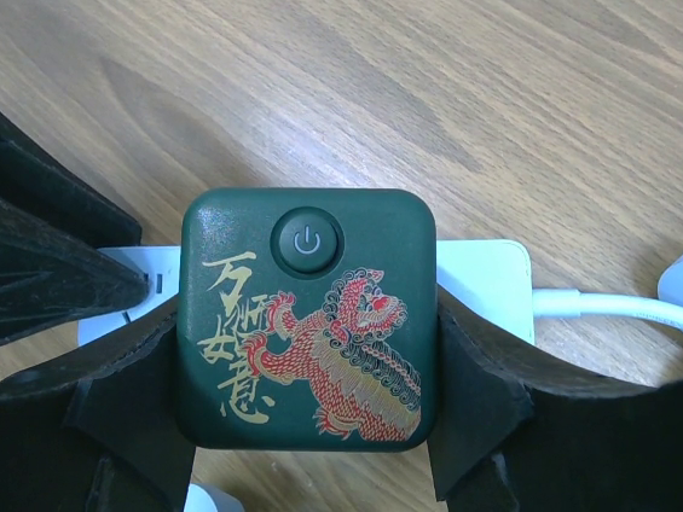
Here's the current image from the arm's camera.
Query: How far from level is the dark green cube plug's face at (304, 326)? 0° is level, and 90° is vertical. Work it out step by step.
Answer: Normal (right, down, forward): (0.02, -0.14, -0.99)
Up: (-0.19, -0.09, -0.98)
Result: 12°.
